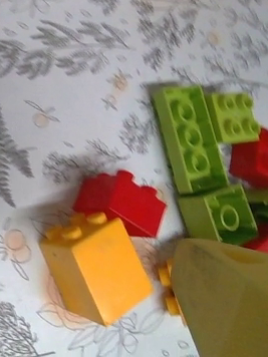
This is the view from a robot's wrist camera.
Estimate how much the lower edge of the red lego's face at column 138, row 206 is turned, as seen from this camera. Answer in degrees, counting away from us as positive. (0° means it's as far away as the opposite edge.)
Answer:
-6
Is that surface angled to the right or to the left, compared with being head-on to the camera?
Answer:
To the right.
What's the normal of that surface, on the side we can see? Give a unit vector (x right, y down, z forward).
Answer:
[0.63, -0.14, -0.76]
